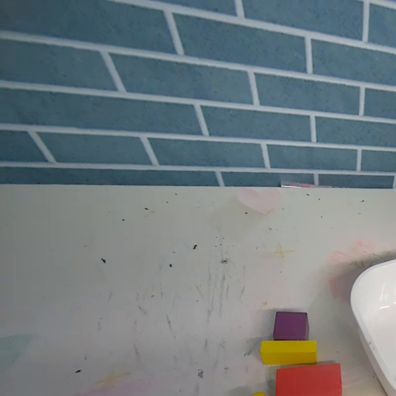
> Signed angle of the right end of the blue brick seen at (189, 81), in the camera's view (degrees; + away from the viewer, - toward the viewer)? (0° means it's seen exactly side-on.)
-7
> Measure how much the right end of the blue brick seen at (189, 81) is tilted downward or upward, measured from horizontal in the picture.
downward by 7 degrees
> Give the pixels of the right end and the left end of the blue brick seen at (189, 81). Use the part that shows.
(250, 89) and (116, 72)
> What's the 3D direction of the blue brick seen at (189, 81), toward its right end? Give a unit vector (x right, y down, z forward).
(0.98, -0.10, -0.16)
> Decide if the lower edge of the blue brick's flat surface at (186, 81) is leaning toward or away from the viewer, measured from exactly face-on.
away from the viewer
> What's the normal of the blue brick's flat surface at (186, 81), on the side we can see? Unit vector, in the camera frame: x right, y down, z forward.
(-0.05, 0.67, -0.74)
